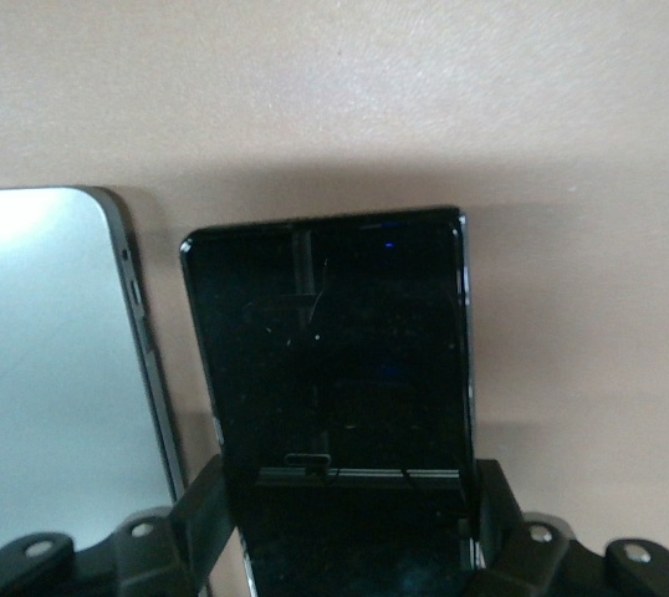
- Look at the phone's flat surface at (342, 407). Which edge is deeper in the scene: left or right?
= left
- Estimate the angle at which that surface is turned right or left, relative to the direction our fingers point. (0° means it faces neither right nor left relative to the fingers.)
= left by 4°
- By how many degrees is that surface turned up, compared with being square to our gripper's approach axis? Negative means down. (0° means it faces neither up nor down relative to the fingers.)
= -8
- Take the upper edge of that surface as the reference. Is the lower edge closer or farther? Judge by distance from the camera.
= farther
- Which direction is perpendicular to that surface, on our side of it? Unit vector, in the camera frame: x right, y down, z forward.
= (-0.18, 0.25, -0.95)
